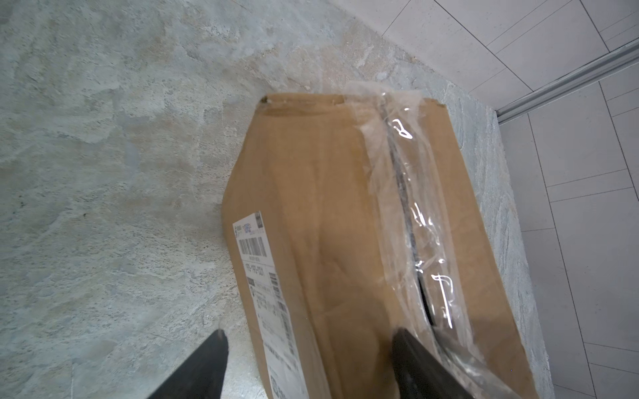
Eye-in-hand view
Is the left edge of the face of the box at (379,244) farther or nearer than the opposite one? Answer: Nearer
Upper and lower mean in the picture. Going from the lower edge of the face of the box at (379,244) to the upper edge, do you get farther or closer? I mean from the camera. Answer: Farther
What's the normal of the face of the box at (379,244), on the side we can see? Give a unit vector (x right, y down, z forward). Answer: x=0.43, y=-0.26, z=-0.86
